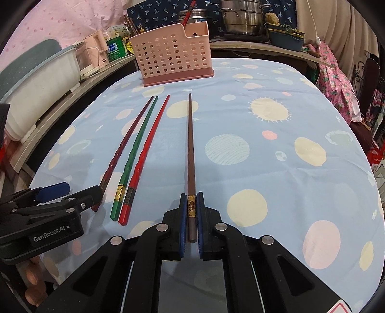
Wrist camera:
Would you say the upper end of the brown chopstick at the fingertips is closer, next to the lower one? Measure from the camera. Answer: no
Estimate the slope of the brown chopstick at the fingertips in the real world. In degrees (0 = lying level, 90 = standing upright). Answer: 3 degrees
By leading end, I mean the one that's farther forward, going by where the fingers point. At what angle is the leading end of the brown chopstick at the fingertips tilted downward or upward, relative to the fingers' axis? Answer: 33 degrees up
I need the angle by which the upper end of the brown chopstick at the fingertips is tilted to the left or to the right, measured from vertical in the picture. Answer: 1 degree left
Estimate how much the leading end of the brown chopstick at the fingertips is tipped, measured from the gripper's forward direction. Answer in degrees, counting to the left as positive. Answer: 2
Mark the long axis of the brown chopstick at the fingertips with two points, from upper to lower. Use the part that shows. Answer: (189, 93) and (192, 242)
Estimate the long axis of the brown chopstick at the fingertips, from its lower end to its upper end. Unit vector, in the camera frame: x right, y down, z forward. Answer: [-0.02, -0.72, 0.69]
